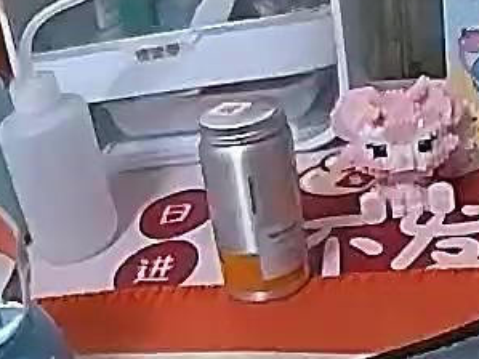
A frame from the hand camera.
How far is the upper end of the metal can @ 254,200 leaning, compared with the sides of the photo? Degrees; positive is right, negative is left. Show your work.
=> Ends: upper 240,99; lower 270,300
Result: -8
